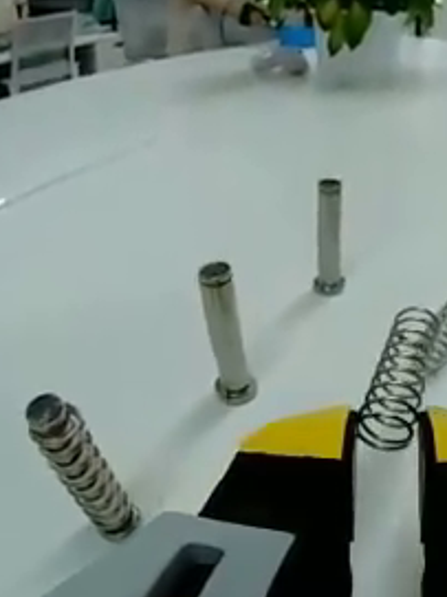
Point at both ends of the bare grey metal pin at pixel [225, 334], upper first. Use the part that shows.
[213, 263] and [241, 404]
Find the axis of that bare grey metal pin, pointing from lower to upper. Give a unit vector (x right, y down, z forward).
x=-0.12, y=-0.79, z=-0.60
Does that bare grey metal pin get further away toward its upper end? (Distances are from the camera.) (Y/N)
N
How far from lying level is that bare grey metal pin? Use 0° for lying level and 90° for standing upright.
89 degrees
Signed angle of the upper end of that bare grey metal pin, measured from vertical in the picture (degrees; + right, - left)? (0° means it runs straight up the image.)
-11
